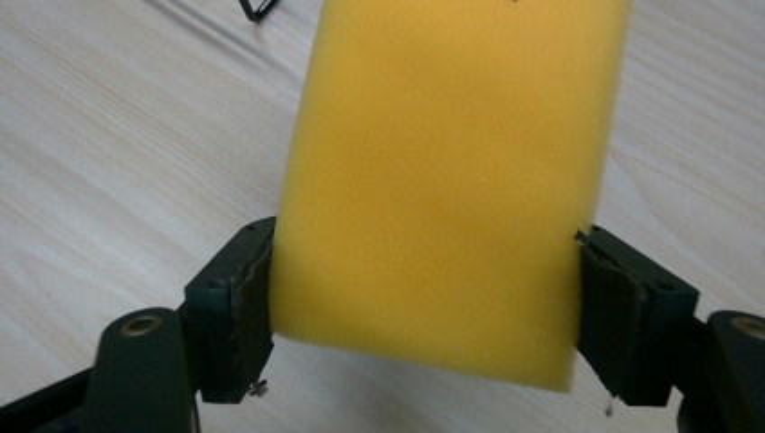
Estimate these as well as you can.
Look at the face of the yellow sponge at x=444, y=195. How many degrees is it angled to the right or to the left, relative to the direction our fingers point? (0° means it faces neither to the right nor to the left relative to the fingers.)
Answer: 1 degree left
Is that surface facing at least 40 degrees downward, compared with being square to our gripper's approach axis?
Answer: No
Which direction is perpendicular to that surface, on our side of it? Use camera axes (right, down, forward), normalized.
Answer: x=-0.01, y=-0.02, z=-1.00
